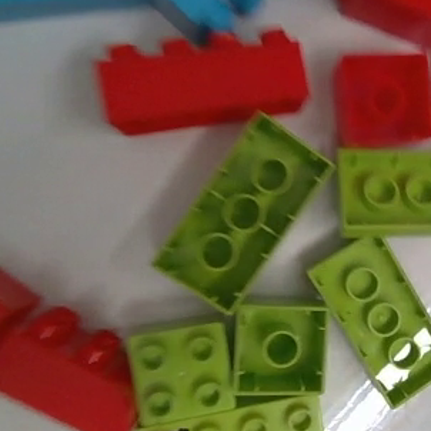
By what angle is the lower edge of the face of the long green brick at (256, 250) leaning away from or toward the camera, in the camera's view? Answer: 0°
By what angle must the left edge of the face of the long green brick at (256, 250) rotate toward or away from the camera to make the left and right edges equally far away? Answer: 0°
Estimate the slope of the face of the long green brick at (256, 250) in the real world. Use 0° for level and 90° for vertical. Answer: 3°
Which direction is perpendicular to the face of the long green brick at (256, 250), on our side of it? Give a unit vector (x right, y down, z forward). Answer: x=-0.06, y=-0.05, z=-1.00
